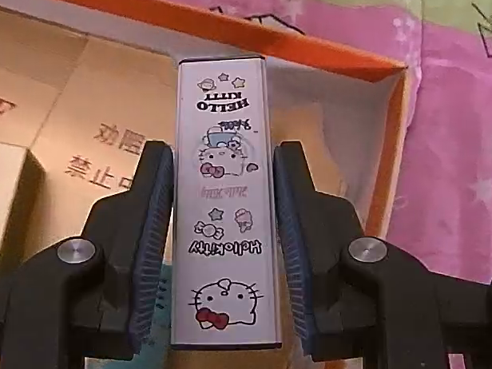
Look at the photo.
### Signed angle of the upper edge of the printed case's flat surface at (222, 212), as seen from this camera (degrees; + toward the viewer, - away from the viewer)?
-15

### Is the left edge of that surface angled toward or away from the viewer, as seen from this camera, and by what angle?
4° away from the viewer

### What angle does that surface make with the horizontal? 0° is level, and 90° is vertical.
4°

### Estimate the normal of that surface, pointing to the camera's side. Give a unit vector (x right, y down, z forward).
x=-0.03, y=-0.31, z=-0.95

